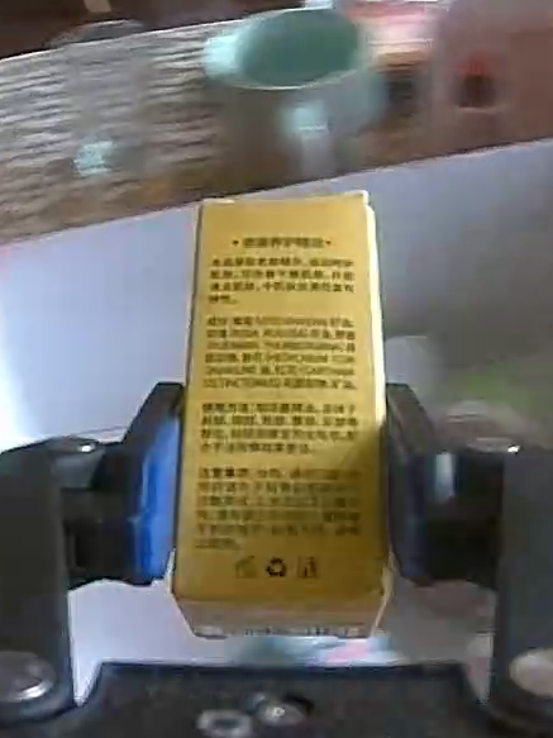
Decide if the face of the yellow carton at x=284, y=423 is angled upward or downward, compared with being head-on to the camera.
Up
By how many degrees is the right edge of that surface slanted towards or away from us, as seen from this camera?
3 deg towards
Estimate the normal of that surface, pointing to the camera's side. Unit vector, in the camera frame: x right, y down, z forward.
[-0.05, -0.43, -0.90]
